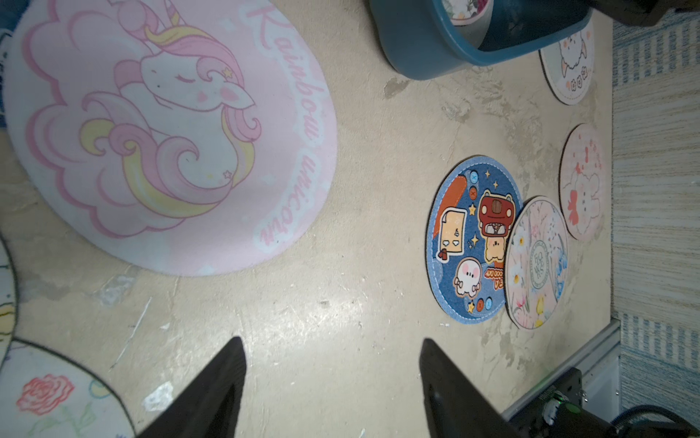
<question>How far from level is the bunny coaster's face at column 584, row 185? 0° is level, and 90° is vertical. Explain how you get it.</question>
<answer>Normal (right, down, forward): [0.49, 0.05, -0.87]
Up: [0.48, 0.05, -0.87]
Result: 1°</answer>
